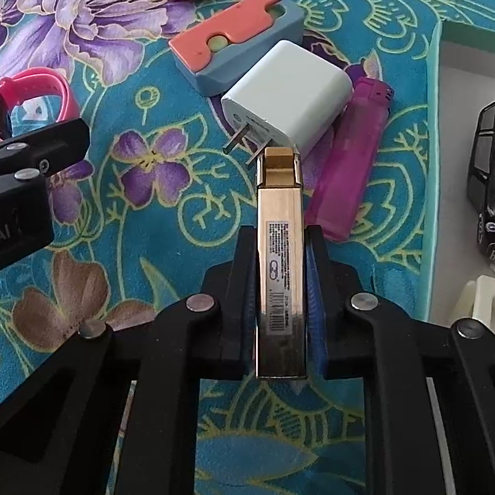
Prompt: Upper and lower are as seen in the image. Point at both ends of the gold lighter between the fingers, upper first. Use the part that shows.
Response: (277, 146) and (283, 378)

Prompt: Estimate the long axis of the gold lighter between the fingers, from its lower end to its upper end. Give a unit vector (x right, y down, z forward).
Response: (0.02, -0.94, 0.34)

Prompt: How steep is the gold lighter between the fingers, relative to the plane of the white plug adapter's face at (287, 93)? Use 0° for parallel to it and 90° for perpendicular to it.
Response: 9°

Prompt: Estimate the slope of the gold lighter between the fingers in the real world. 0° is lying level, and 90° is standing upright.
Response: 8°

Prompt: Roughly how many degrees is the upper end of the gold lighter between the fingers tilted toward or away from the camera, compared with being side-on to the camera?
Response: 19° away

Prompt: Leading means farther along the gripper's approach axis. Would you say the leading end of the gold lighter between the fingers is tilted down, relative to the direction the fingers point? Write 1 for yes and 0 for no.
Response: 0

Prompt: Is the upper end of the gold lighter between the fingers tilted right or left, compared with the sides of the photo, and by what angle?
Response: 1° left

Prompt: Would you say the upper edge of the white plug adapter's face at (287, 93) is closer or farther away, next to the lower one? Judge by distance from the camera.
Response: farther away

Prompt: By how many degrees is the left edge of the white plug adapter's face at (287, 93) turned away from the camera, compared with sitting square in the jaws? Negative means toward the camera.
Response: 1

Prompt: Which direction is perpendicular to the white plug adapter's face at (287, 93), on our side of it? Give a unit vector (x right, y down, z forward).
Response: (-0.10, -0.18, -0.98)

